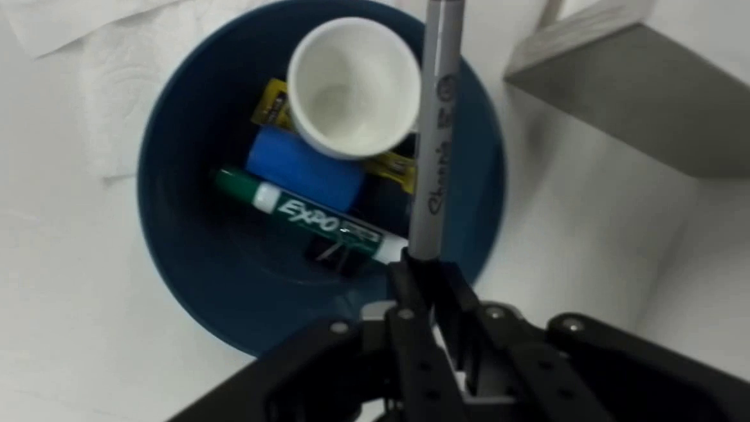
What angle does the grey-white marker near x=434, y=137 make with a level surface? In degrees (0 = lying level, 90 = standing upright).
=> 10°.
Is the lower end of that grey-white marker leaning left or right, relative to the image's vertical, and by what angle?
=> 5° left.
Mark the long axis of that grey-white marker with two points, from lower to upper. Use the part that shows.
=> x=424, y=260 and x=446, y=0
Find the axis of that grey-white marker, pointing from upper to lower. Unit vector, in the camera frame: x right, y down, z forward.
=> [-0.04, 0.96, 0.27]
